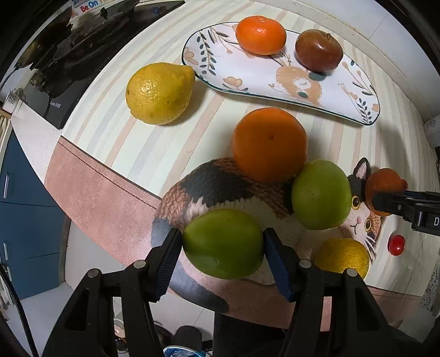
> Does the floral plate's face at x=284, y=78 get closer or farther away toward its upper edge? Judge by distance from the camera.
Farther away.
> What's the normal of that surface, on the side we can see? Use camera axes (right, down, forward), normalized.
(-0.02, -0.19, -0.98)
